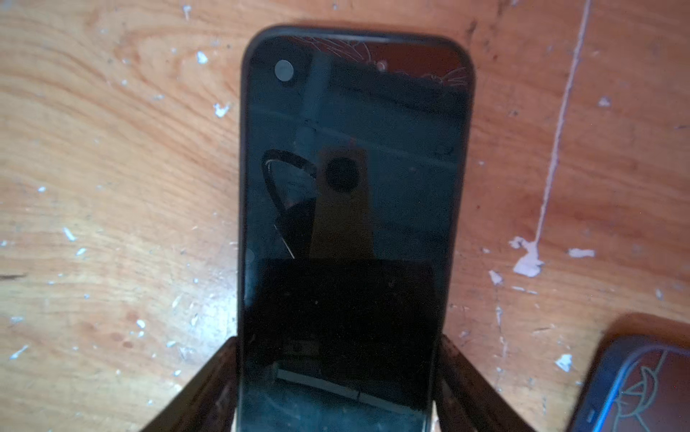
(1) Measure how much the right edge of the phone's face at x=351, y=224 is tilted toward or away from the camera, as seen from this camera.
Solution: away by 4°
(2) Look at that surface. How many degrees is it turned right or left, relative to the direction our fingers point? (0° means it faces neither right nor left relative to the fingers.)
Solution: right by 1°
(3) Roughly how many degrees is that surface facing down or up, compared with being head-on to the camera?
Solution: down by 8°
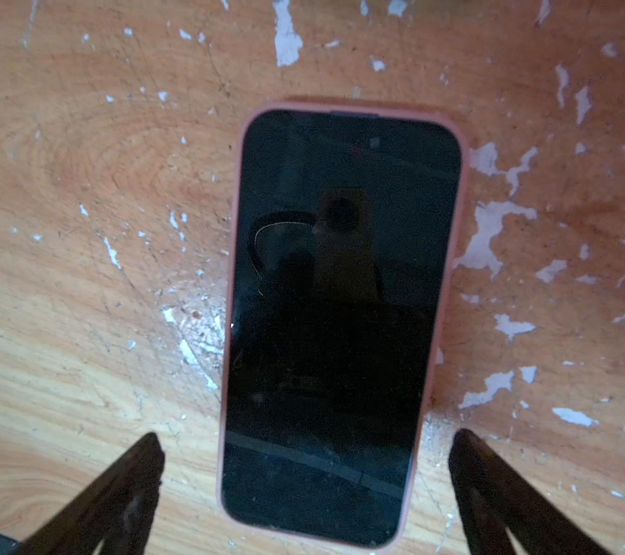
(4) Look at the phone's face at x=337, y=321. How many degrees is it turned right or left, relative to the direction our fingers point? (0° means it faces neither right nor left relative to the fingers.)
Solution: left by 6°
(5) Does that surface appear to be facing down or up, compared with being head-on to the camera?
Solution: down
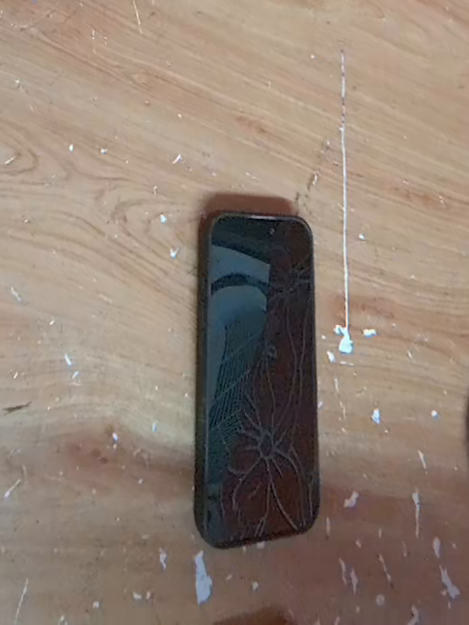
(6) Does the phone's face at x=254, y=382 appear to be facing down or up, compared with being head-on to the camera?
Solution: down
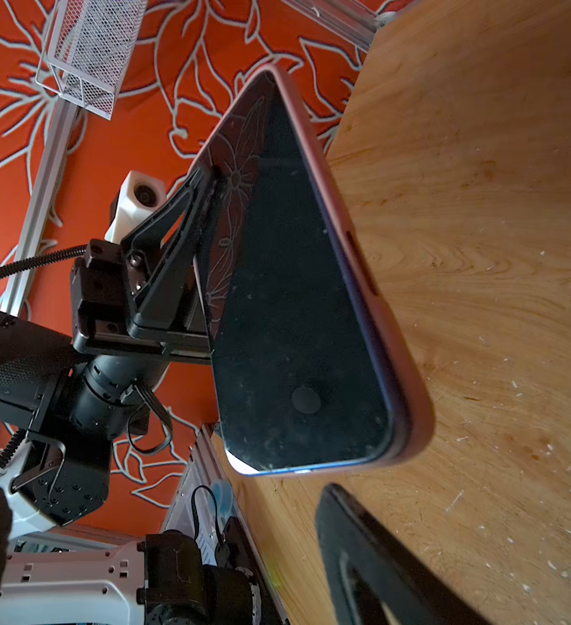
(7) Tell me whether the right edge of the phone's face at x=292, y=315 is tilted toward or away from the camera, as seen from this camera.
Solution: toward
